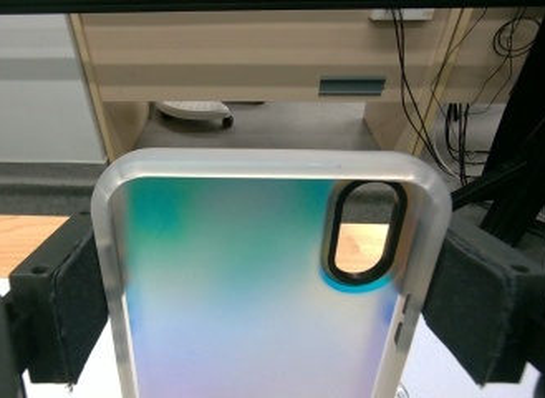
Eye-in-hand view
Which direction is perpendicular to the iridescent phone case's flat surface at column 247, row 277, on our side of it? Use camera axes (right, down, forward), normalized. (0.14, 0.41, -0.90)
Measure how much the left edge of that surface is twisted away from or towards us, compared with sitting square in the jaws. 1° towards us
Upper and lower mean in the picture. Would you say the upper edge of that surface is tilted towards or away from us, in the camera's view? towards us
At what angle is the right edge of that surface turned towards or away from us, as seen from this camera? 5° away from us
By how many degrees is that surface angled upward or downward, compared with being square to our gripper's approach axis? 6° downward
